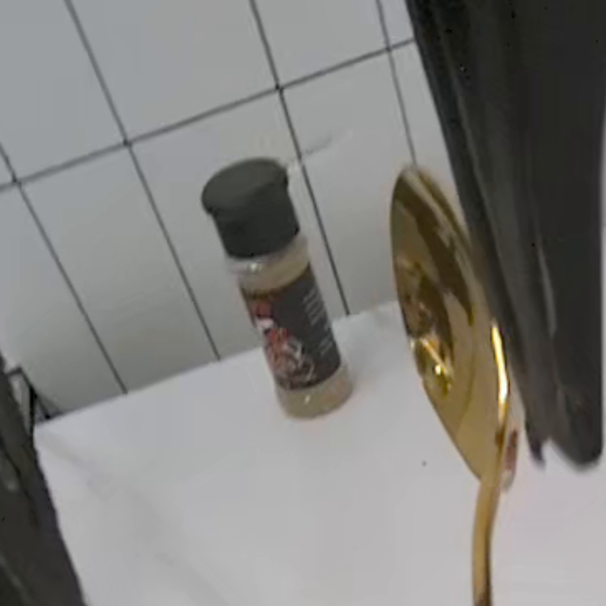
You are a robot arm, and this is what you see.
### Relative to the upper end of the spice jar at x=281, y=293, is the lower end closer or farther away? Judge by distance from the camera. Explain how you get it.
Ends: lower x=323, y=414; upper x=234, y=161
Axis, upper to lower (right, down, forward): (0.30, 0.85, 0.43)
Result: Farther away

